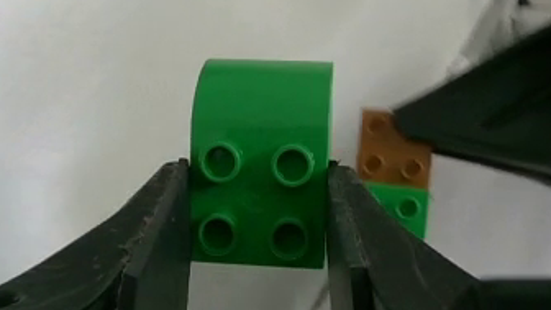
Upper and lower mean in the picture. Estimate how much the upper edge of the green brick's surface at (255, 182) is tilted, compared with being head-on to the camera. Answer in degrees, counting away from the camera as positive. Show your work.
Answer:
Normal (right, down, forward): x=-0.13, y=0.04, z=-0.99
Result: -5
